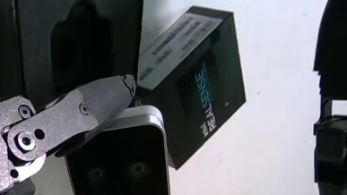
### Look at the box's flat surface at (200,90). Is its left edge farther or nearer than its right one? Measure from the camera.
Nearer.

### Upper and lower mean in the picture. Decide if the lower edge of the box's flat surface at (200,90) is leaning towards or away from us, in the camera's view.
Away from us.

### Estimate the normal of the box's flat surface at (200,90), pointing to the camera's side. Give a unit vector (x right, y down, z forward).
[0.69, 0.32, -0.66]

